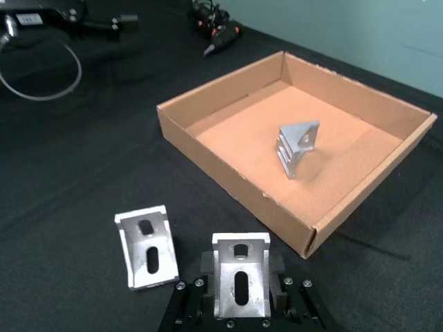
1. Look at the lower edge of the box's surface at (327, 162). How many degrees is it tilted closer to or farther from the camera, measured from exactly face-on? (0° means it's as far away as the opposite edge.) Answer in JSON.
{"direction": "closer", "degrees": 46}
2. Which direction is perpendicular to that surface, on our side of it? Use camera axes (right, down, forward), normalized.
x=-0.01, y=-0.69, z=-0.73
